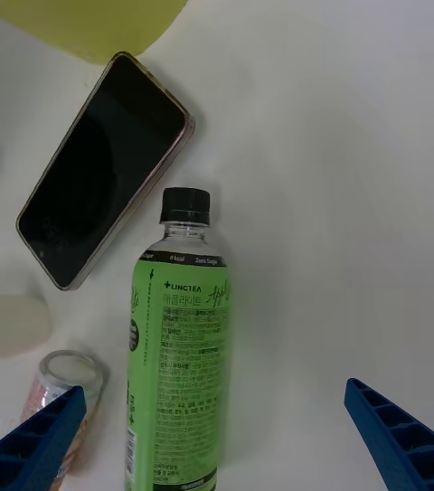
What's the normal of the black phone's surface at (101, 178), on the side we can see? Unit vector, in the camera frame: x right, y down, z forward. (-0.42, -0.03, -0.91)
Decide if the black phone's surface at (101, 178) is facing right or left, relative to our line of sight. Left.
